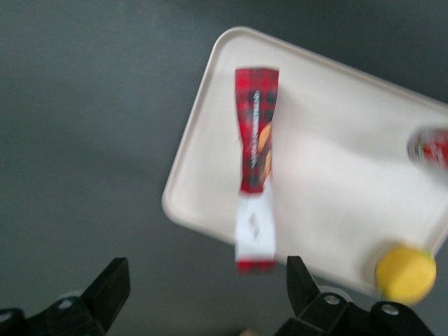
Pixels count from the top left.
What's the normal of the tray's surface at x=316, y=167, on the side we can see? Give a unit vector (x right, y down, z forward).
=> x=-0.07, y=0.21, z=-0.98
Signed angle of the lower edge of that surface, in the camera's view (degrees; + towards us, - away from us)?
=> -12
